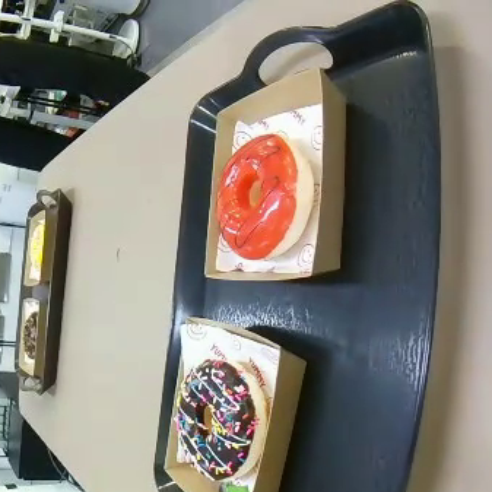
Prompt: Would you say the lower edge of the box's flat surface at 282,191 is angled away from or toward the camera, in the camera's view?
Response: Toward

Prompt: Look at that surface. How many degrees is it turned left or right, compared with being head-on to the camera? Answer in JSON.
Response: {"direction": "left", "degrees": 43}

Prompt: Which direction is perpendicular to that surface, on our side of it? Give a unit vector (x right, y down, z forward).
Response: (-0.71, -0.13, -0.69)

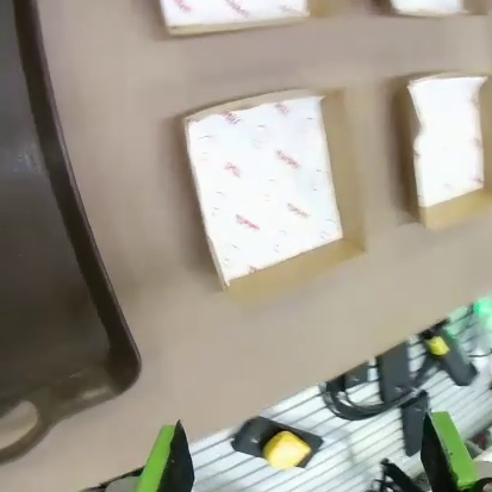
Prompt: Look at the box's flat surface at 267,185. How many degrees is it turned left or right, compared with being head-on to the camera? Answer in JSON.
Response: {"direction": "right", "degrees": 24}

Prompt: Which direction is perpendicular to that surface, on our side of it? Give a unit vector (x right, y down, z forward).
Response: (0.37, 0.24, -0.90)

